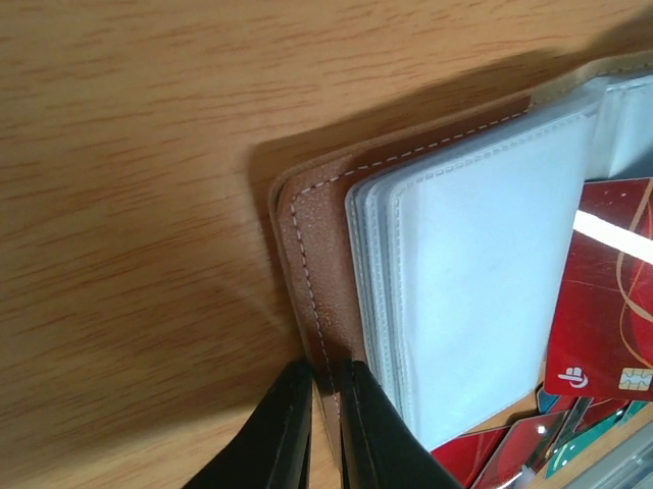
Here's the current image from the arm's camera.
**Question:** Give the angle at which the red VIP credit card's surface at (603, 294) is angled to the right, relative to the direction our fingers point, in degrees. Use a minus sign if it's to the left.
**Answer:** -12

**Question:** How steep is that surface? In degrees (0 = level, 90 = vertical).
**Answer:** 40 degrees.

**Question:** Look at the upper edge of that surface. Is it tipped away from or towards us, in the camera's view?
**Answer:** Towards.

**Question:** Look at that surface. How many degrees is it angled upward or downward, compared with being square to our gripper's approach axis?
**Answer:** Down by 13 degrees.

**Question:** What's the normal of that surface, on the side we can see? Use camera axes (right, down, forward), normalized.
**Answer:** (-0.21, 0.62, -0.76)

